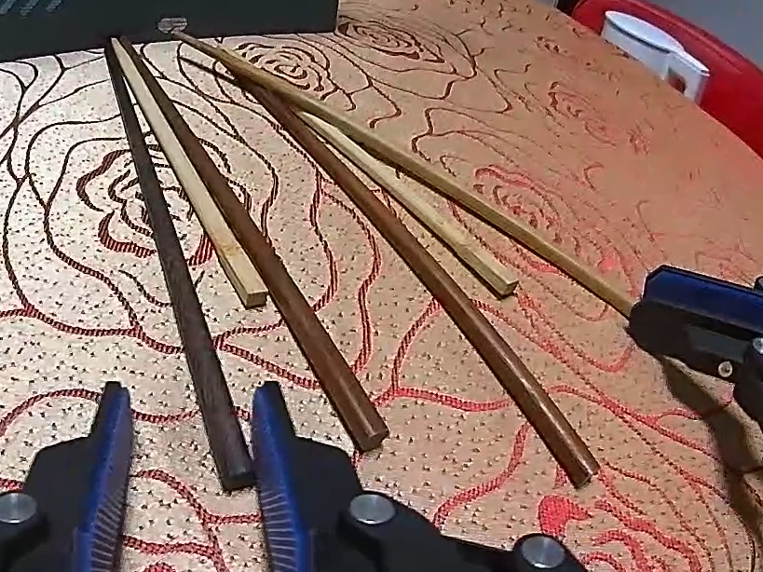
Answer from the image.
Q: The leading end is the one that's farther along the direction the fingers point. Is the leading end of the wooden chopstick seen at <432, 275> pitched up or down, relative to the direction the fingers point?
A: up
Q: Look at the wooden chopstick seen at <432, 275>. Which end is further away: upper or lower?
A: upper
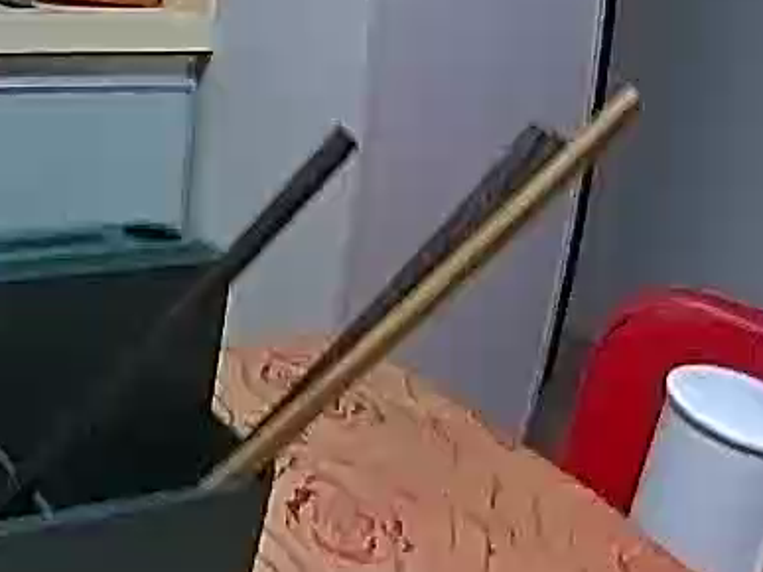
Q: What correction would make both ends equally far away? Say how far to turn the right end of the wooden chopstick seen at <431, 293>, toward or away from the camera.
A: turn it 6 degrees away from the camera
